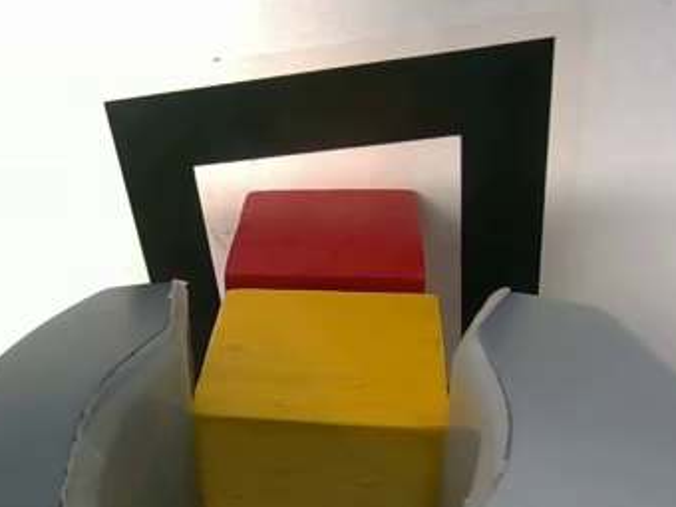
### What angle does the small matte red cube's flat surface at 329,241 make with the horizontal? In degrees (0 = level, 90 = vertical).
90°

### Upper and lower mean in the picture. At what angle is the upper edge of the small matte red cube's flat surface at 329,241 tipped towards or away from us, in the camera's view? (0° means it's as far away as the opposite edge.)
63° away from us

